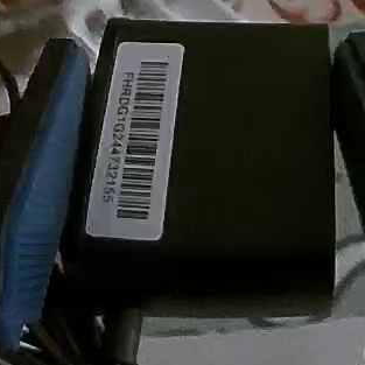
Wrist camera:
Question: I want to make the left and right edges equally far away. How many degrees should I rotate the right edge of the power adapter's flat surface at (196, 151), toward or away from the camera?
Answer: Turn it 5 degrees away from the camera.

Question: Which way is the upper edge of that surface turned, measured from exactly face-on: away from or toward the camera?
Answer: Away from the camera.

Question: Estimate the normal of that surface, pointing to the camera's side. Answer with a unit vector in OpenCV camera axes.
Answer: (-0.08, -0.49, -0.87)

